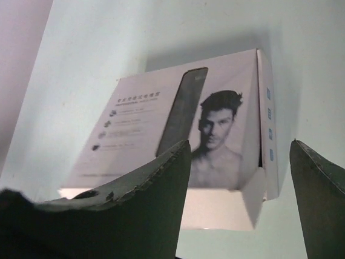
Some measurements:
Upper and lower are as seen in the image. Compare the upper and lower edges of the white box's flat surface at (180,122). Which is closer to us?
lower
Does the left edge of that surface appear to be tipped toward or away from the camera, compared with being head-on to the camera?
away
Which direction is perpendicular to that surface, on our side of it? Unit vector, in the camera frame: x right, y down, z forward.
[-0.54, -0.44, -0.72]
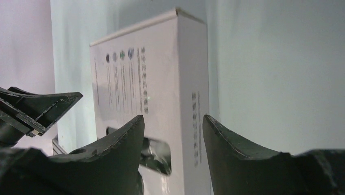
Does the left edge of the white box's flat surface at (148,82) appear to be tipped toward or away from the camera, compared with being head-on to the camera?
away
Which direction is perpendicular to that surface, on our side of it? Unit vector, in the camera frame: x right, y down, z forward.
[-0.65, 0.11, -0.75]
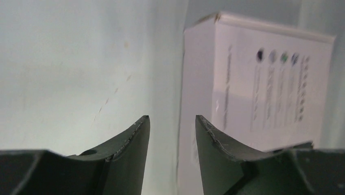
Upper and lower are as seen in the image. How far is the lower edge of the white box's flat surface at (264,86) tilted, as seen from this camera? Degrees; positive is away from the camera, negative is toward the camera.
6
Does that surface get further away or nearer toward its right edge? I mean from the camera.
further away
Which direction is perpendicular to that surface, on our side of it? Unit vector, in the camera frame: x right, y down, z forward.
[0.40, 0.12, -0.91]
